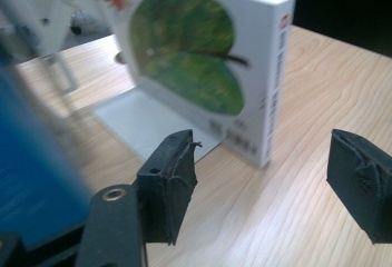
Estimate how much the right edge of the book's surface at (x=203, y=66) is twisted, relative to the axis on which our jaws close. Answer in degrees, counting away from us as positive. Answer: -40
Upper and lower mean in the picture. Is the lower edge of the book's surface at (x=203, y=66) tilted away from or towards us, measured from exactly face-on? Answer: Away from us
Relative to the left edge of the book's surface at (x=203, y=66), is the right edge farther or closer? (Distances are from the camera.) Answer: Closer
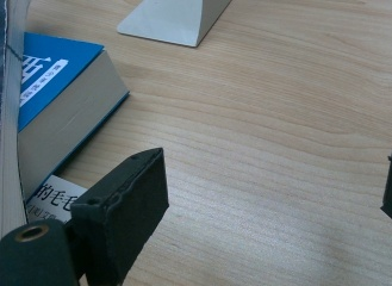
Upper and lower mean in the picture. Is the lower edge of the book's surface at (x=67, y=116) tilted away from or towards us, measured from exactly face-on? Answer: Away from us
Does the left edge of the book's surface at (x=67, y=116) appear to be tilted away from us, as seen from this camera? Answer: No
